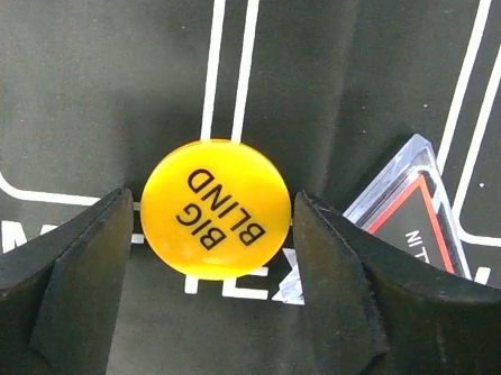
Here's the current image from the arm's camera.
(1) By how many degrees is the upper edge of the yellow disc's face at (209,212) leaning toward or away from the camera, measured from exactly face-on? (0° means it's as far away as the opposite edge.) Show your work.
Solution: Normal (right, down, forward): [0.08, 0.25, -0.97]
Result: Toward by 18°
